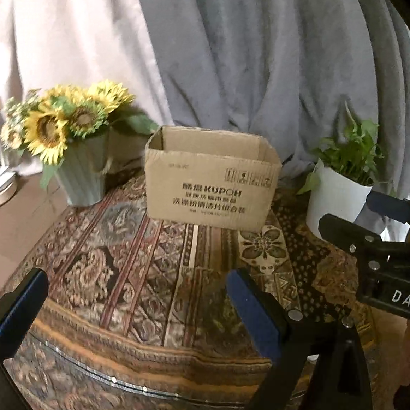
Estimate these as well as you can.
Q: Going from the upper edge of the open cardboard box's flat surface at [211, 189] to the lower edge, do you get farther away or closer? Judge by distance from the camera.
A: Farther away.
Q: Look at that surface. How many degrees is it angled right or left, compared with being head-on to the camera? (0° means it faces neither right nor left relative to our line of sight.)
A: Left by 2°.
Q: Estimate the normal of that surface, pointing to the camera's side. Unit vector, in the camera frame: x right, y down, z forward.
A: [-0.06, 0.60, -0.80]
